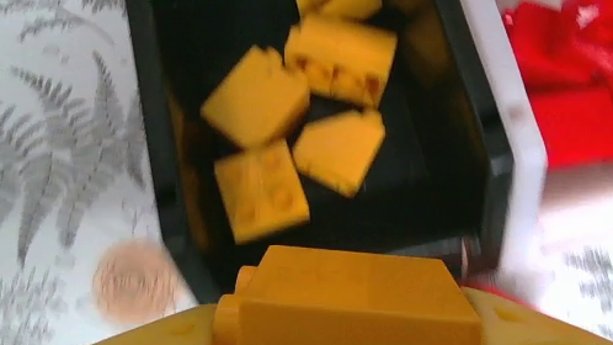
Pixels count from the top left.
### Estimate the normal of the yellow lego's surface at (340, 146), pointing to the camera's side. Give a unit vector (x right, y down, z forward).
(-0.01, -0.13, -0.99)

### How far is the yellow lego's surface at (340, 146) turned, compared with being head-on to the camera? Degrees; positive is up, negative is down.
10

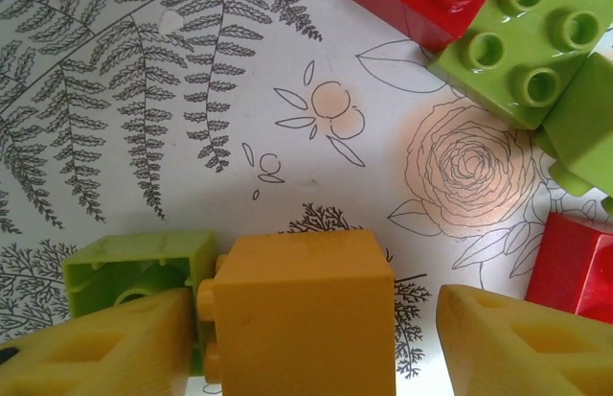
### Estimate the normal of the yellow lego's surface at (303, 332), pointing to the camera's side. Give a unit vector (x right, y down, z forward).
(-0.04, 0.19, -0.98)

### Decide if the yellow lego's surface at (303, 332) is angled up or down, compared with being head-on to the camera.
down

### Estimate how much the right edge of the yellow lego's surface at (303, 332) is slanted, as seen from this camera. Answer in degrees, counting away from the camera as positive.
-3

